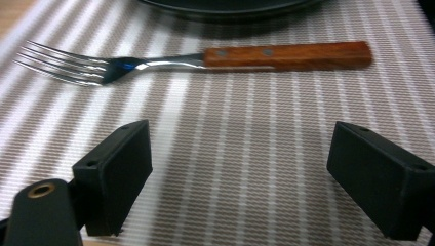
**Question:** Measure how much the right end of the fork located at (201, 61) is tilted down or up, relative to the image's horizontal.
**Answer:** 3° up.

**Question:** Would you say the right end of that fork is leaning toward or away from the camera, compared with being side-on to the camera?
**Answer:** Toward the camera.

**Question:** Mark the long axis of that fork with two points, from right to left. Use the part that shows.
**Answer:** (372, 52) and (17, 73)

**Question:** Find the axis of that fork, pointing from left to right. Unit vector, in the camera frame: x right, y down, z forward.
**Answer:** (0.99, -0.02, -0.14)

